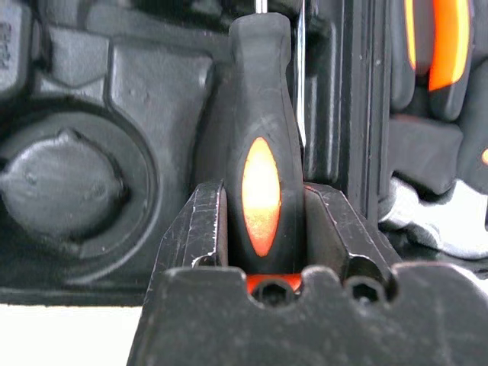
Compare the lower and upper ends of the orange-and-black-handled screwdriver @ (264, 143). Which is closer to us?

Lower

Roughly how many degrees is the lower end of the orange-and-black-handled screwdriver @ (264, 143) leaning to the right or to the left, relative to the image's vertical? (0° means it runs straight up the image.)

1 deg right

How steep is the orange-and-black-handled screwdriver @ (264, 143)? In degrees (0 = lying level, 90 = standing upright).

11 deg

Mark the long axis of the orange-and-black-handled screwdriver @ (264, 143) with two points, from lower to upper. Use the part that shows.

(266, 273) and (262, 0)

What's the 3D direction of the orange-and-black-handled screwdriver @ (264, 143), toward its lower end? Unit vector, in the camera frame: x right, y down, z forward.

[0.00, 0.99, -0.17]

